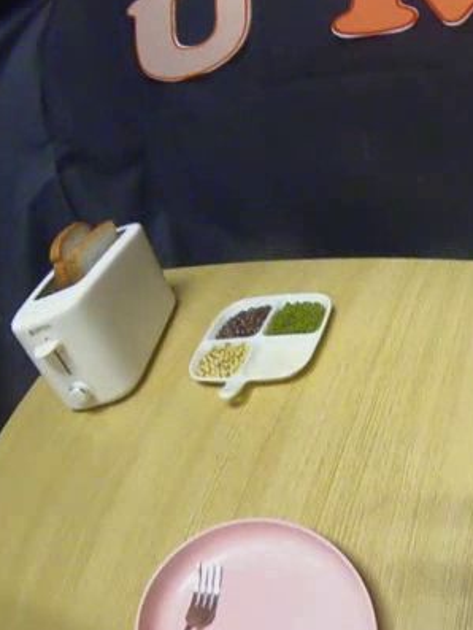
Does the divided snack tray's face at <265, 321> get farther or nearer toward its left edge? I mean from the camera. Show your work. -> Normal (right, down, forward): [-0.34, -0.77, -0.54]
Result: farther
